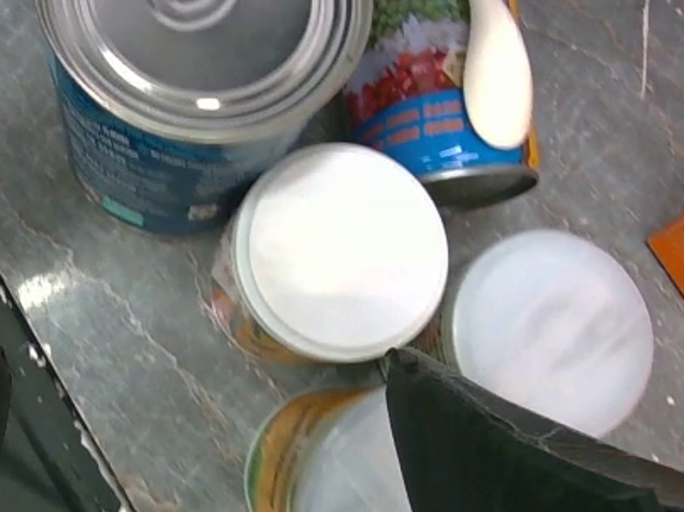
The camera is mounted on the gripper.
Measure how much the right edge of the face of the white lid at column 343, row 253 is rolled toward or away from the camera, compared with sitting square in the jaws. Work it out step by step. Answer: Normal (right, down, forward): (0.27, -0.21, -0.94)
Line between the fingertips: (0.98, 0.01, 0.21)
Result: 4 degrees away.
